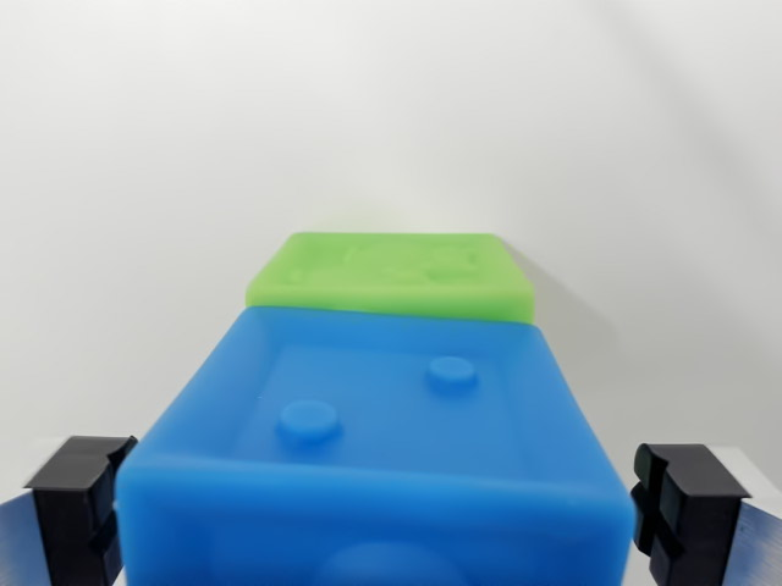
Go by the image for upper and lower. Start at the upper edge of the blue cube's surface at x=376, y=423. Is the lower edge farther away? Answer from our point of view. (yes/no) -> No
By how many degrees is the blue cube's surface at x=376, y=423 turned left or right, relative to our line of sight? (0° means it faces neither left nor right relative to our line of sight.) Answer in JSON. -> {"direction": "right", "degrees": 6}
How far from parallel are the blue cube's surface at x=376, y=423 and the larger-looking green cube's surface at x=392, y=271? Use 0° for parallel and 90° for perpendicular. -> 3 degrees
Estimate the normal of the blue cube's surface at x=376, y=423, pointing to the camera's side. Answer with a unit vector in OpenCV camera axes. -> [0.06, -0.94, -0.32]
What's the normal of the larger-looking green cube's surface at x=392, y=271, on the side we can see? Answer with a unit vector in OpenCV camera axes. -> [0.00, -0.95, -0.32]
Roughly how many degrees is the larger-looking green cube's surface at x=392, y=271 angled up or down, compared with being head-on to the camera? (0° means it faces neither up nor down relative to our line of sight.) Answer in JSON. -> {"direction": "up", "degrees": 73}
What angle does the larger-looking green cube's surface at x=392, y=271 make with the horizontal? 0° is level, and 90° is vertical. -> 87 degrees
